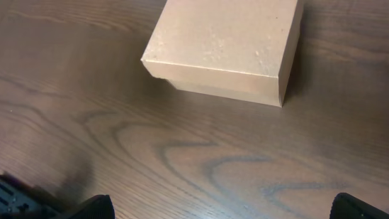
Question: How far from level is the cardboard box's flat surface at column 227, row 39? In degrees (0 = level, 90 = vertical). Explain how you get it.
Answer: Normal (right, down, forward): x=-0.38, y=-0.36, z=-0.85
Up: x=-0.39, y=-0.34, z=-0.85
Result: 1 degree

